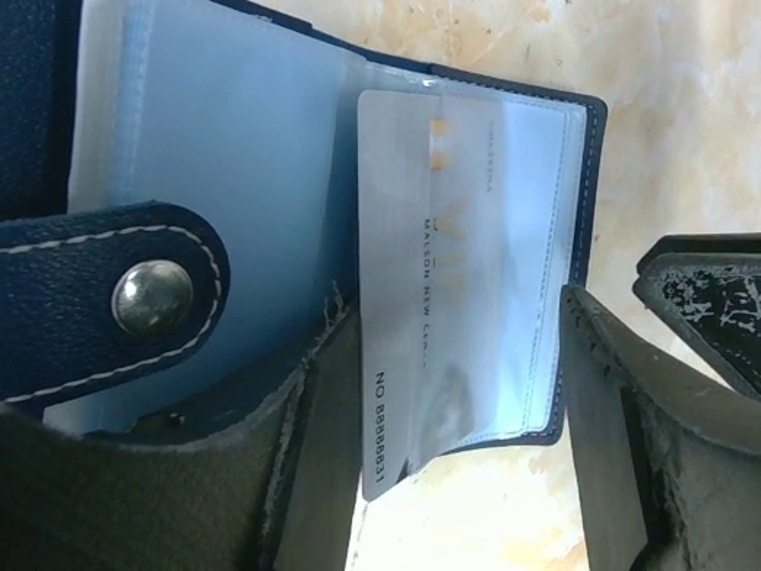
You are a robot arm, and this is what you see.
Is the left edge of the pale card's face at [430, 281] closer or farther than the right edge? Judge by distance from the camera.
closer
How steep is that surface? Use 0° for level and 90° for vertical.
15°
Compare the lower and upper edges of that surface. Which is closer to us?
the upper edge
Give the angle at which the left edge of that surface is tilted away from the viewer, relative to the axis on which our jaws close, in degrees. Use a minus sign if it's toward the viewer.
-53
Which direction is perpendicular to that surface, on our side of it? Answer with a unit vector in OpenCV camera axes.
(0.72, 0.19, -0.67)
